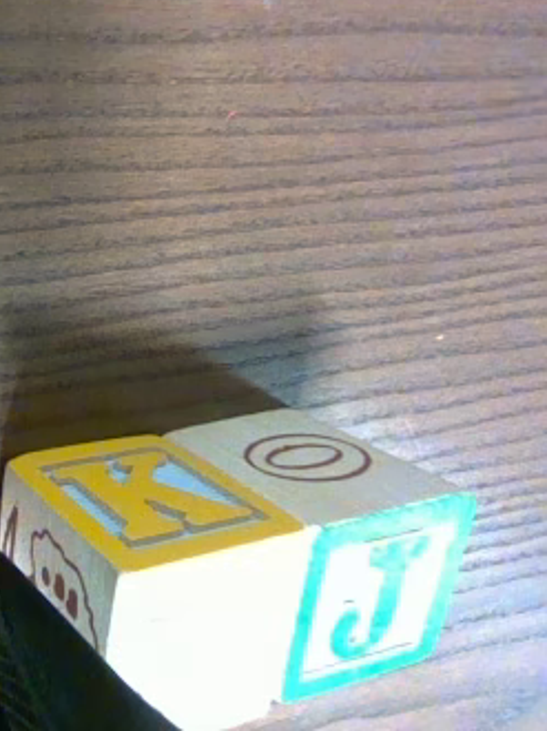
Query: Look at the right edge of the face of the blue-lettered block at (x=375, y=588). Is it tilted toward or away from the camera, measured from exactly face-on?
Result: Away
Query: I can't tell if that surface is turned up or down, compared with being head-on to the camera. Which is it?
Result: Down
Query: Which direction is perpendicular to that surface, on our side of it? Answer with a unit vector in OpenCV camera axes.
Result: (0.69, 0.29, -0.66)
